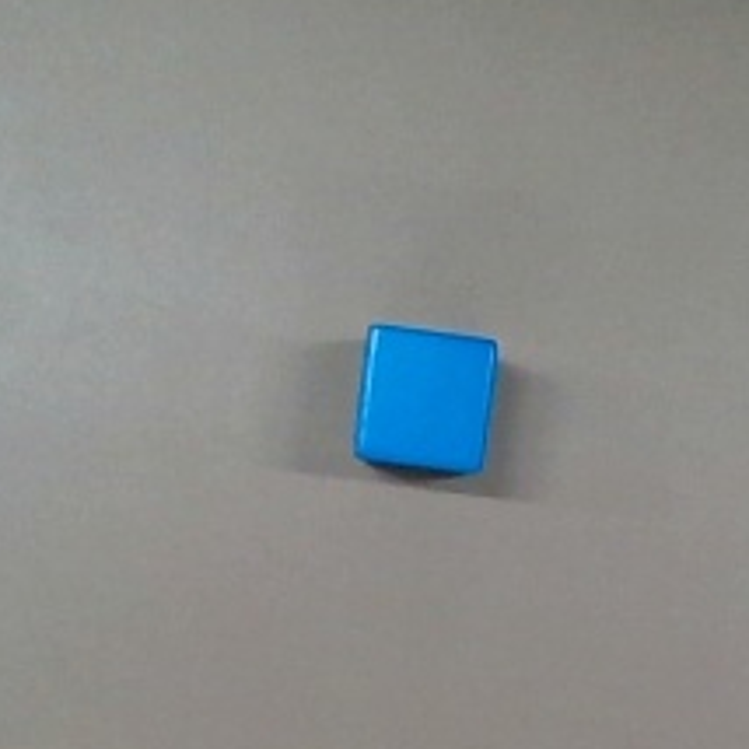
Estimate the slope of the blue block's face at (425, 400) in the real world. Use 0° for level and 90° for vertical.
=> 1°.
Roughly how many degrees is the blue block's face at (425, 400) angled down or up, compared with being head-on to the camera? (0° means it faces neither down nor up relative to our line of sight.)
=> Up by 4°.
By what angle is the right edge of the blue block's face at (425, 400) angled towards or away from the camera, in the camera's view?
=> Away from the camera by 2°.
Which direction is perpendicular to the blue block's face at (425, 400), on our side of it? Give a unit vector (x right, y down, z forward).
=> (0.00, -0.09, -1.00)
